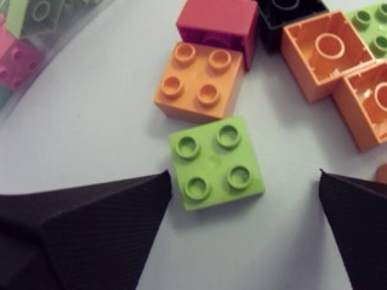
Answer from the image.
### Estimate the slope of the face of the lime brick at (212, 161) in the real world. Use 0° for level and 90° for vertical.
6 degrees.

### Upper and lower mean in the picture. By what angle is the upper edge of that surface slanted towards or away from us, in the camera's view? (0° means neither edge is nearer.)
Away by 5 degrees.

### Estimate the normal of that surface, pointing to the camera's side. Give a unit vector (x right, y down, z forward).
(-0.15, -0.16, -0.98)

